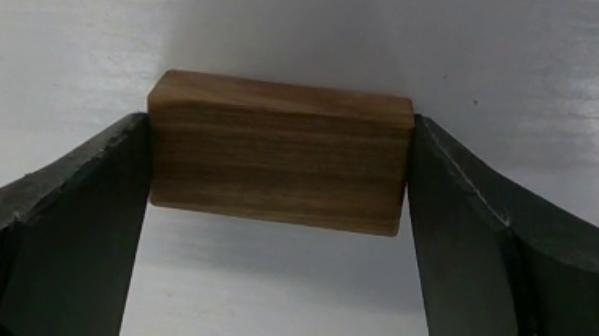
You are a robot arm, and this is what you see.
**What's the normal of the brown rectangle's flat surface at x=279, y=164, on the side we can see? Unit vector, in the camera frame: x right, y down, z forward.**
x=-0.09, y=0.52, z=-0.85

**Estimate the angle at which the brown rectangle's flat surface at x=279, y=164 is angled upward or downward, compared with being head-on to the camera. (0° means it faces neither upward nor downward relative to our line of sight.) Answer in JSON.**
{"direction": "down", "degrees": 31}

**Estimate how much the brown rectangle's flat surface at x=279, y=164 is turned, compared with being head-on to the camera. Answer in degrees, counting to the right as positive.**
-8

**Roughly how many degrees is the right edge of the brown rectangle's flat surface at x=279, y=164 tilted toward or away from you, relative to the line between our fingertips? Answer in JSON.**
{"direction": "toward", "degrees": 4}

